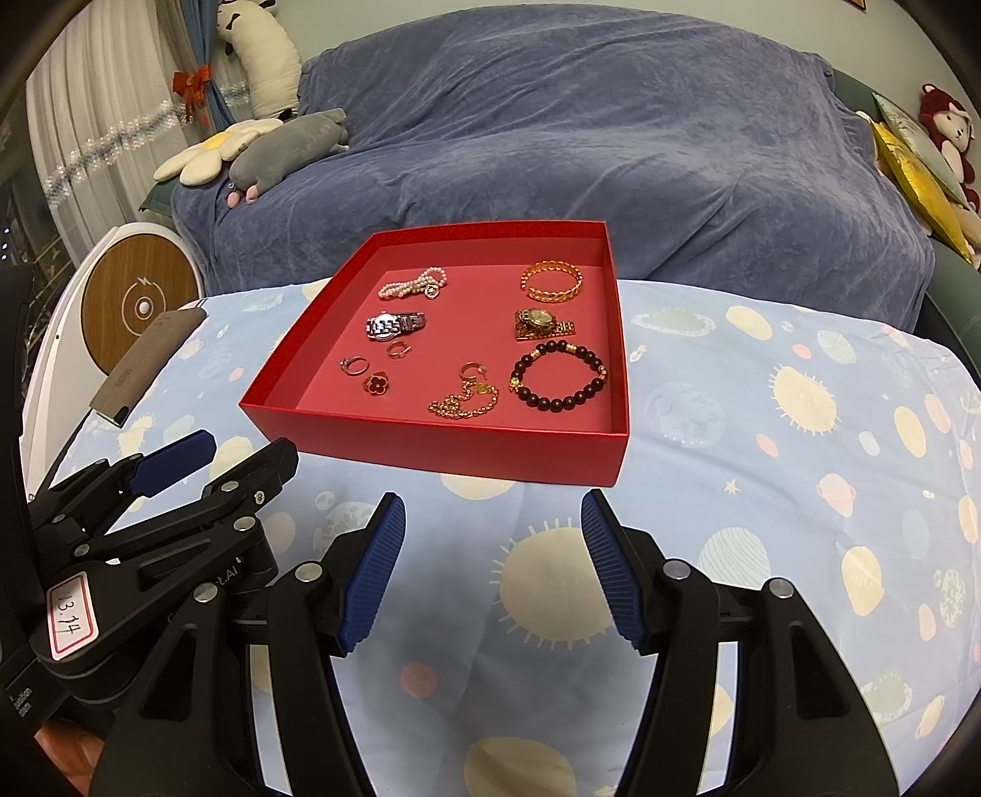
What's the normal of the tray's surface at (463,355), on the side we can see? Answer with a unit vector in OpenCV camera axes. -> (-0.13, -0.64, -0.76)
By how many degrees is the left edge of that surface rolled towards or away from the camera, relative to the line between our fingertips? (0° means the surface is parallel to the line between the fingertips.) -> 8 degrees away from the camera
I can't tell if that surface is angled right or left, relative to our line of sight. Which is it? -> Left
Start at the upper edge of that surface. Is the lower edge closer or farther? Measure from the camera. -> Closer
